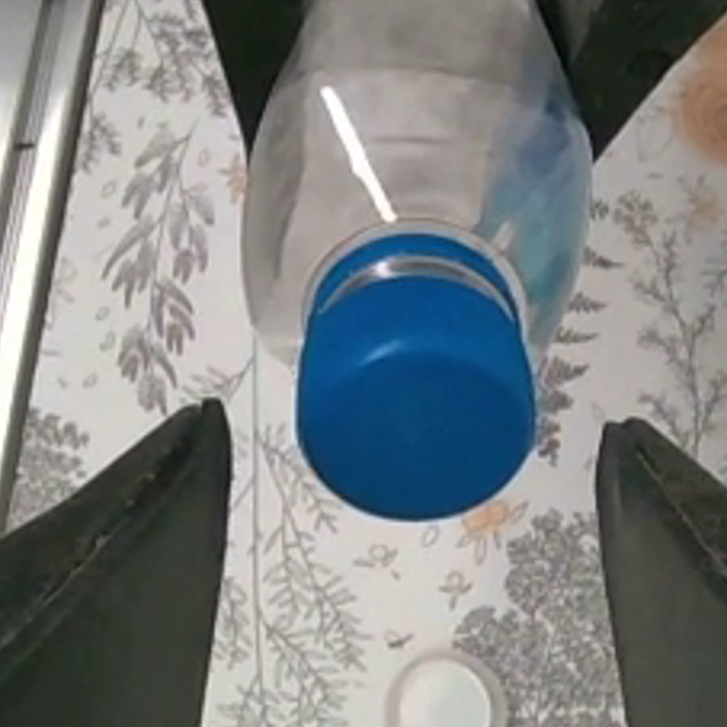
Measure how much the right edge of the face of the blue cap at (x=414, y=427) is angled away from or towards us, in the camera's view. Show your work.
Normal (right, down, forward): [0.04, 0.51, -0.86]
Result: 5 degrees away from us.
